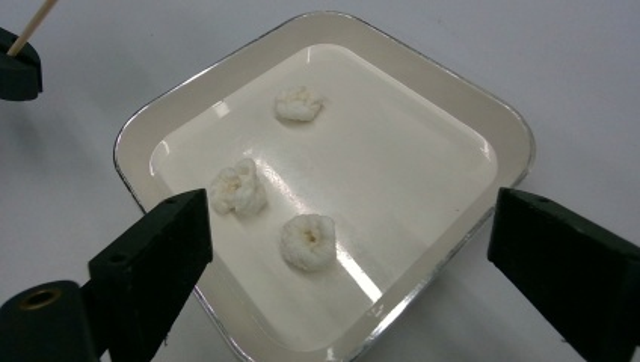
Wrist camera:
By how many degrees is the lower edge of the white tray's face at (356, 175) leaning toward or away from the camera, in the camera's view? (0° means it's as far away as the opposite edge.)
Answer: Toward by 32°
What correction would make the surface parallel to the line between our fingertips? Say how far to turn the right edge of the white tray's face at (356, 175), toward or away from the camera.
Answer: Turn it away from the camera by 5°
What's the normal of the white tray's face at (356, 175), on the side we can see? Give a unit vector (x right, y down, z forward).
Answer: [-0.08, -0.51, -0.85]
